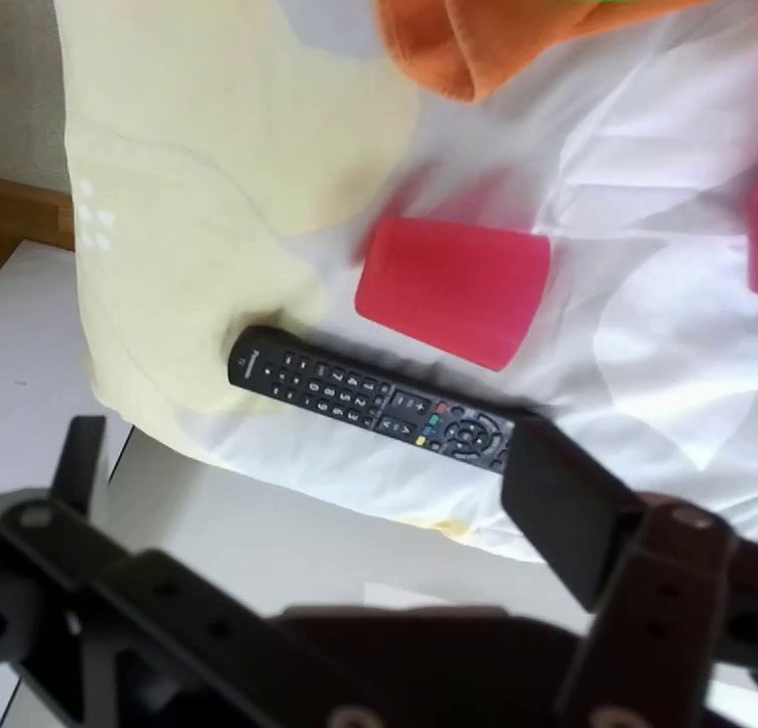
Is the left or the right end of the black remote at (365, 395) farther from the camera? the right end
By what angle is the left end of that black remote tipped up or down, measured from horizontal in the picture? up by 20 degrees
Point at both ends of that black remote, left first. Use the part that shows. (232, 346) and (511, 450)
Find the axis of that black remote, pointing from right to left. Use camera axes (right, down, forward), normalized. (-0.92, -0.35, -0.19)
